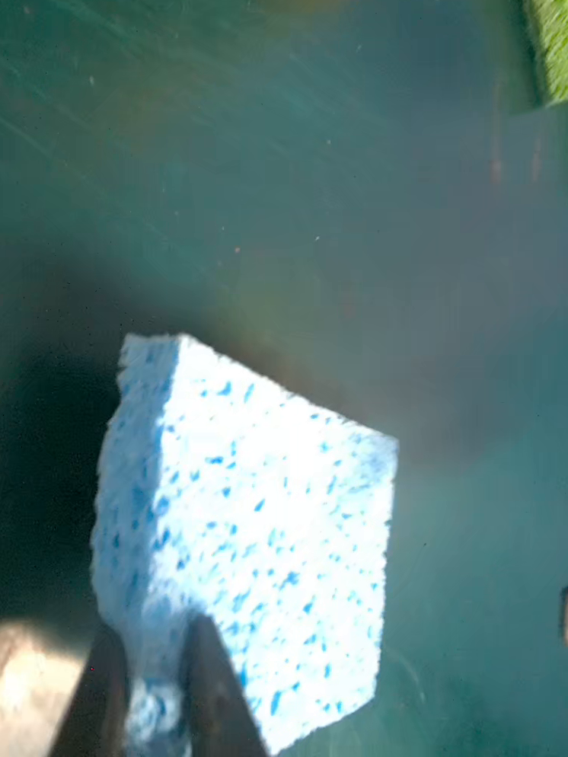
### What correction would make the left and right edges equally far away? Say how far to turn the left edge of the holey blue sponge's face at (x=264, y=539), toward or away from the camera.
Turn it 51 degrees away from the camera.

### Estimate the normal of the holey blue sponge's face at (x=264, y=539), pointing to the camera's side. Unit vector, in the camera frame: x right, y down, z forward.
x=0.80, y=-0.05, z=-0.60

